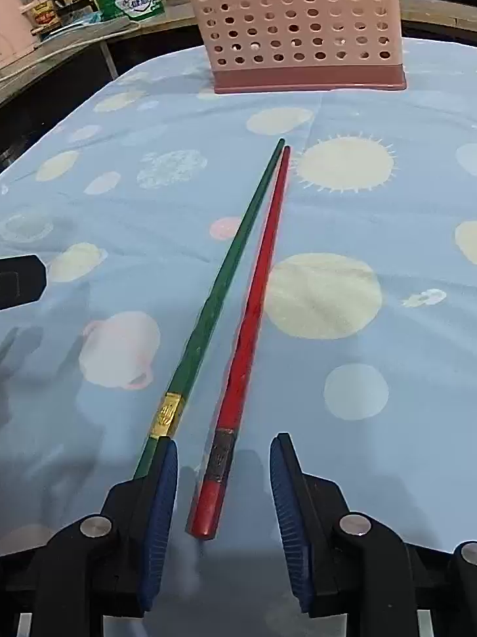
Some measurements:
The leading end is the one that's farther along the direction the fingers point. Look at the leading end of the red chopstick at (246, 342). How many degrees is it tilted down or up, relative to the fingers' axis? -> 43° up.
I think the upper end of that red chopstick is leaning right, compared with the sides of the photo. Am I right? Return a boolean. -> True
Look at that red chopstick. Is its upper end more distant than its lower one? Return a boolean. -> True
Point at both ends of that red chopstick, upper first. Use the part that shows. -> (288, 146) and (200, 539)
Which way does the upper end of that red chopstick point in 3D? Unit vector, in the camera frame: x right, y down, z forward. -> x=0.19, y=-0.79, z=0.59
